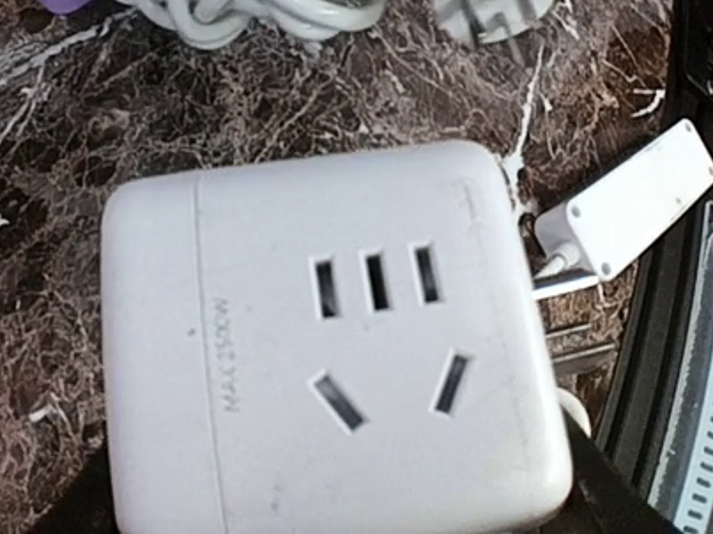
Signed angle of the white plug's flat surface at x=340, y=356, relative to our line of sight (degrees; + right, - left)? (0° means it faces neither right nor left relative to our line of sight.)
1
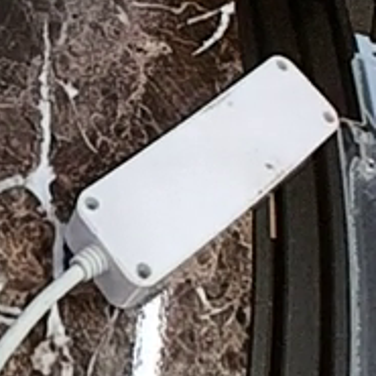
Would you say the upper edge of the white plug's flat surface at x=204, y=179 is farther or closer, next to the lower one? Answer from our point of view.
Farther
